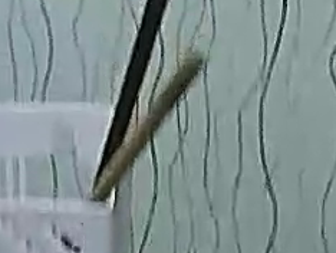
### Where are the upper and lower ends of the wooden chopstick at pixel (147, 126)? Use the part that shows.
(199, 53) and (94, 200)

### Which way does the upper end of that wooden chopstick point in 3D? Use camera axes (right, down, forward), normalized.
[0.46, -0.63, -0.63]

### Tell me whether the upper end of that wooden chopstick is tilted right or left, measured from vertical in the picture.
right

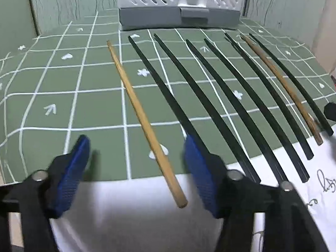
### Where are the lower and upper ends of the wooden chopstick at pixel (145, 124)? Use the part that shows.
(183, 207) and (107, 40)

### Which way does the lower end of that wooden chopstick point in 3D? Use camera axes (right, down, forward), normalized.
[0.41, 0.74, -0.53]

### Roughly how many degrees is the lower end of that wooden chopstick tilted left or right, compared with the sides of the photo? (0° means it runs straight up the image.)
25° right

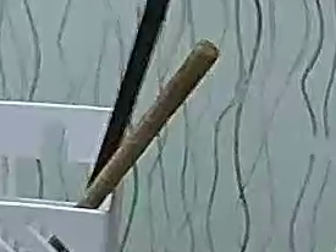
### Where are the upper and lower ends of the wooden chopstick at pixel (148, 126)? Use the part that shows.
(213, 44) and (83, 209)

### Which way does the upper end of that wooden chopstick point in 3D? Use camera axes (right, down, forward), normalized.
[0.52, -0.62, -0.59]

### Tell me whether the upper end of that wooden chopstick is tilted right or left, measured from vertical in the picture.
right

